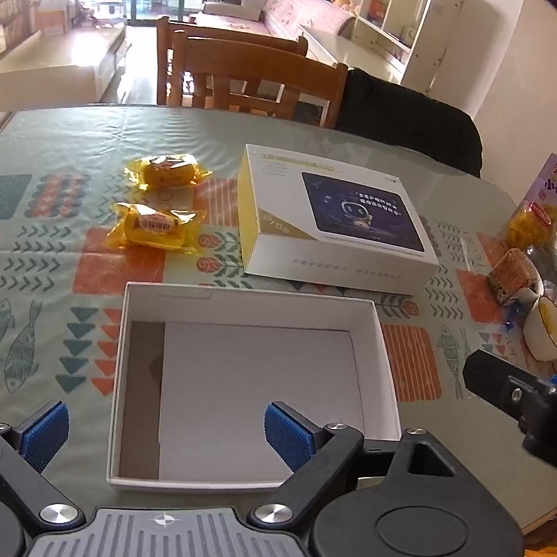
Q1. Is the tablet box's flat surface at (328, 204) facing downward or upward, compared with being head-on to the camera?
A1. Upward.

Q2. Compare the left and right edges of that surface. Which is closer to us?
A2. The left edge.

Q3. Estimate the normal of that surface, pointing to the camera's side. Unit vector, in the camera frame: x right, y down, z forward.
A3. (0.29, -0.59, -0.75)

